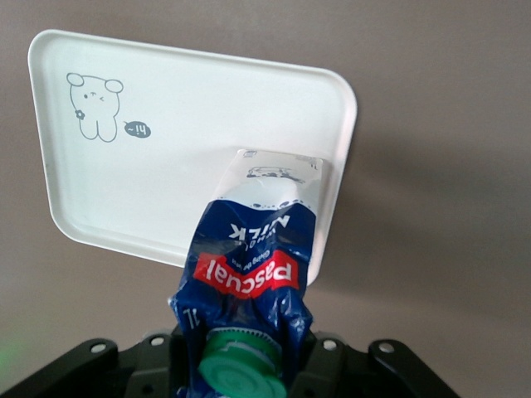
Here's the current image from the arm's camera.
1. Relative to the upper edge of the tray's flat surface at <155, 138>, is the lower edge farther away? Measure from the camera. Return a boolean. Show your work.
Normal (right, down, forward): (-0.20, 0.36, -0.91)
Result: true
